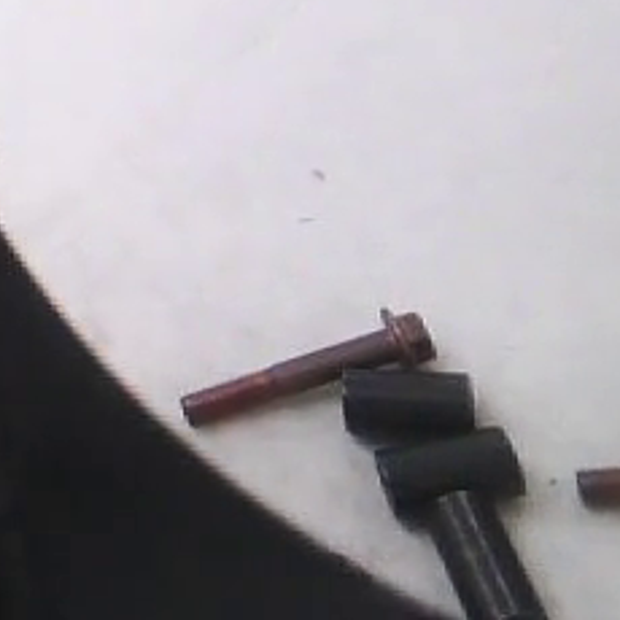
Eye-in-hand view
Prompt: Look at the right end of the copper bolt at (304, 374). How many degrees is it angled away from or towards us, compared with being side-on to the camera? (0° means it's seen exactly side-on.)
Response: 1° towards us

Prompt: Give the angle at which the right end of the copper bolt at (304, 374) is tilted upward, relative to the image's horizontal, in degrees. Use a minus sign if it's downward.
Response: 19

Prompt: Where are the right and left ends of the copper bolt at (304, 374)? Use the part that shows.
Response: (426, 331) and (185, 415)

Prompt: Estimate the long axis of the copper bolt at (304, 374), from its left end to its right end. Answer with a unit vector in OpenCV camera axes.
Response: (0.93, -0.38, 0.00)

